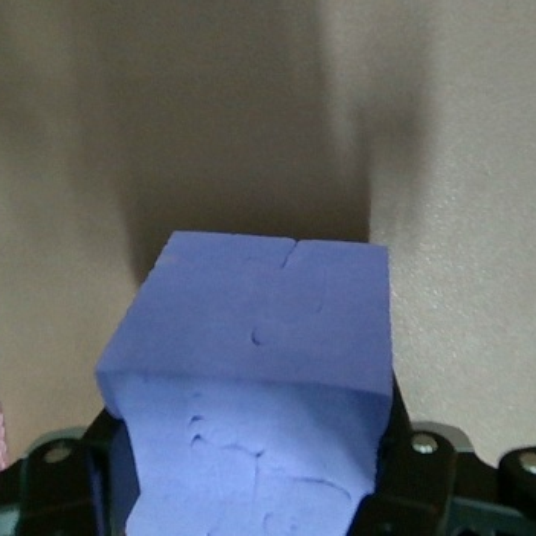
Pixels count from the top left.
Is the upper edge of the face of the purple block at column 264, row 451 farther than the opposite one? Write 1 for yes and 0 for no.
0

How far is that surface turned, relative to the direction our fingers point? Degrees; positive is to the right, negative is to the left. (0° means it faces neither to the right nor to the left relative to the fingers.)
-7

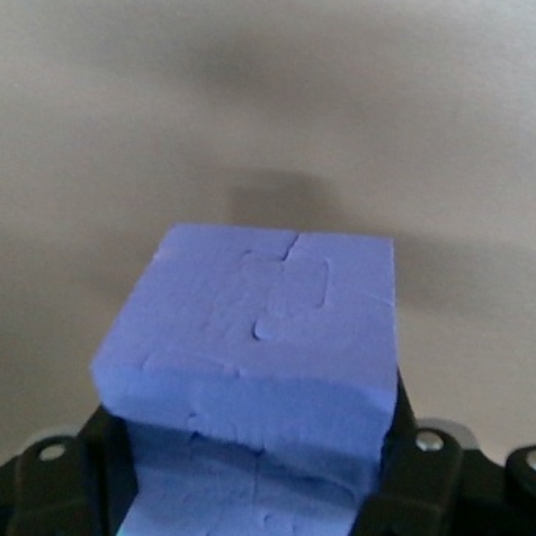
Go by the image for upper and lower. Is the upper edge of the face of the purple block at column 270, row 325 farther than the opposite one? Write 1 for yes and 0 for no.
1

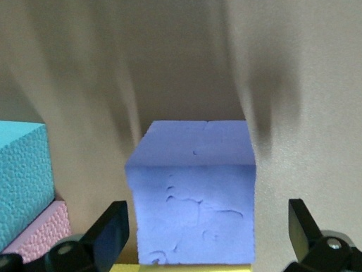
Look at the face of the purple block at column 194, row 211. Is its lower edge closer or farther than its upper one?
farther

